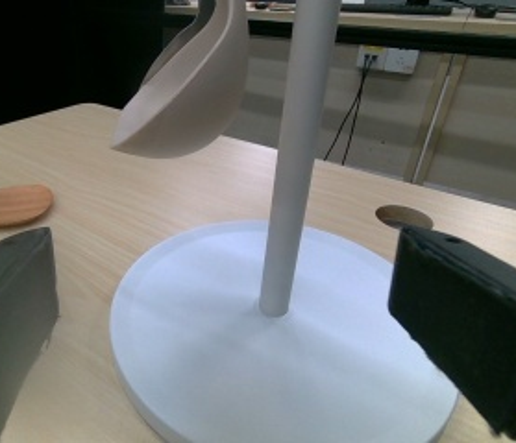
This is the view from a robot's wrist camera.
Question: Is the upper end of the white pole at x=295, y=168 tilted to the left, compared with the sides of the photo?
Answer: no

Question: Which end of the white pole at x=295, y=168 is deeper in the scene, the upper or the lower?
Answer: the lower end

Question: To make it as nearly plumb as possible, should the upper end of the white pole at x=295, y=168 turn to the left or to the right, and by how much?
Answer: turn it 1° to the left

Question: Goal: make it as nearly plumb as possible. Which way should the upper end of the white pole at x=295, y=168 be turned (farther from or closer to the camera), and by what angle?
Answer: turn it 1° farther from the camera

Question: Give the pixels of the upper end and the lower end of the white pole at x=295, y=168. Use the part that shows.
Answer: x=320, y=0 and x=272, y=317

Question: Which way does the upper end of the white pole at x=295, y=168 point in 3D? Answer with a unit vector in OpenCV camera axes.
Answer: x=0.09, y=-0.86, z=-0.51

